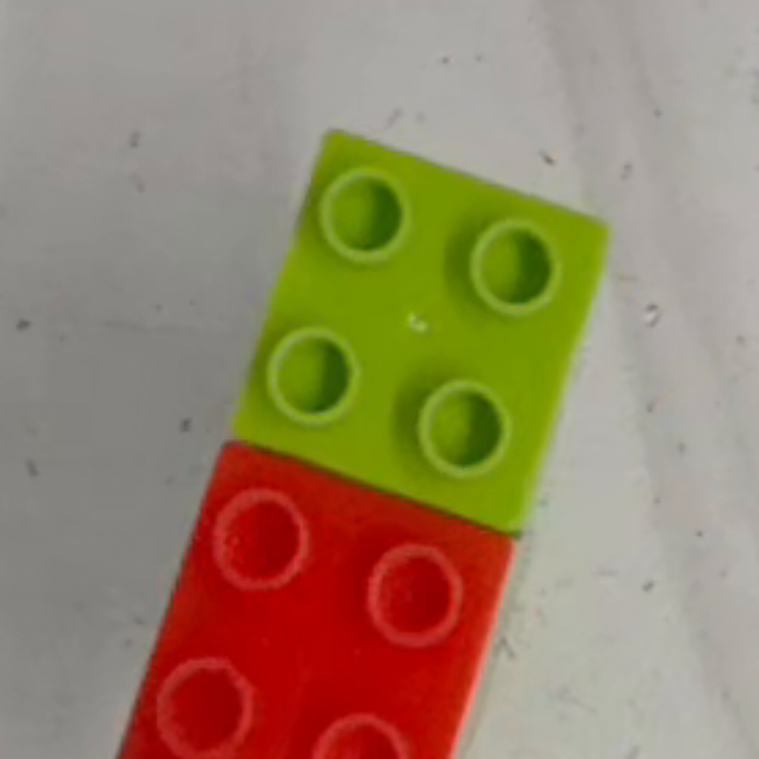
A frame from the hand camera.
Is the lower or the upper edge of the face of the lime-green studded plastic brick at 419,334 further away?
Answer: The upper edge
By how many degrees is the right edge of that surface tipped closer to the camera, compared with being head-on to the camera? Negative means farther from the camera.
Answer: -2
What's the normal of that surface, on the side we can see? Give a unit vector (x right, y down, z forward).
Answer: (0.02, -0.14, -0.99)
